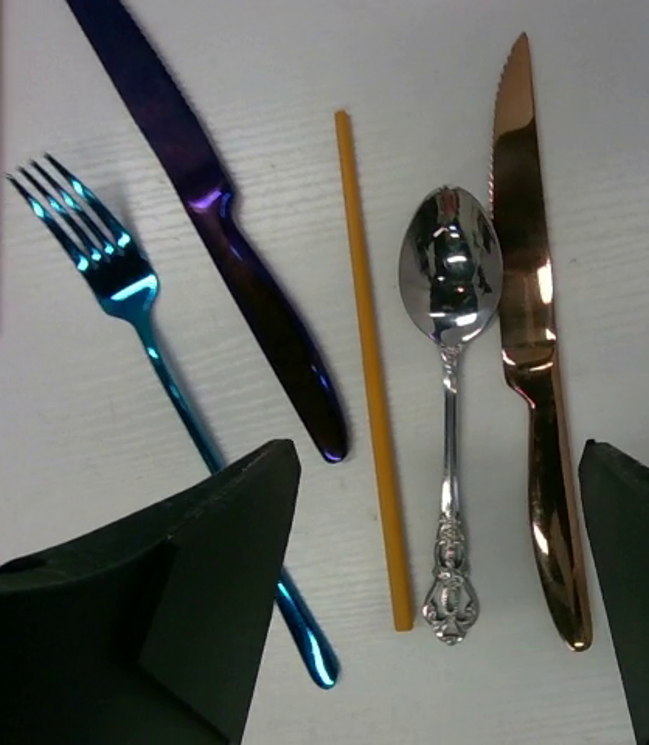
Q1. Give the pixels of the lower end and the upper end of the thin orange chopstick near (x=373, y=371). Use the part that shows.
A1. (x=407, y=631) and (x=340, y=109)

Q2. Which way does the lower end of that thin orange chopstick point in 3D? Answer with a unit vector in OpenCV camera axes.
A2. x=0.13, y=0.99, z=0.09

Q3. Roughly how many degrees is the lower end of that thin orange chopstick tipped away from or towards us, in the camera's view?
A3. 7 degrees away

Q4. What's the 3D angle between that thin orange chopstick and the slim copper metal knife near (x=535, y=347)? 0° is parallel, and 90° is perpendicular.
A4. 0 degrees

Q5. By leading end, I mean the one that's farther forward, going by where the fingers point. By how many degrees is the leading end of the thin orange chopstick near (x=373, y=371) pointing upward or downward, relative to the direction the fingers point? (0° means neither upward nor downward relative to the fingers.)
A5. 47 degrees up

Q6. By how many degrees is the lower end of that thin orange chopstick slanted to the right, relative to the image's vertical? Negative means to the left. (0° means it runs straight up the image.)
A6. 7

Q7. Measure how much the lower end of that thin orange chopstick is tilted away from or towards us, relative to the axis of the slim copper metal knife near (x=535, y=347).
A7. 0 degrees

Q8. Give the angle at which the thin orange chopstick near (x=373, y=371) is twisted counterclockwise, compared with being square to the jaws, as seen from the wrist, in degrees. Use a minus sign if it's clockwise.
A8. 8

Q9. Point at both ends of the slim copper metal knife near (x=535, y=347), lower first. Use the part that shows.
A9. (x=566, y=651) and (x=501, y=37)

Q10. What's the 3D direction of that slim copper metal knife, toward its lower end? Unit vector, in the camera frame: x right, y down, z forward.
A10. x=0.14, y=0.99, z=0.09

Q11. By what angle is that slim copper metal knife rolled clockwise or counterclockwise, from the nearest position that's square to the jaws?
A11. 9 degrees CCW

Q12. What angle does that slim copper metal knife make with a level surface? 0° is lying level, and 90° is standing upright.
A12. 0 degrees

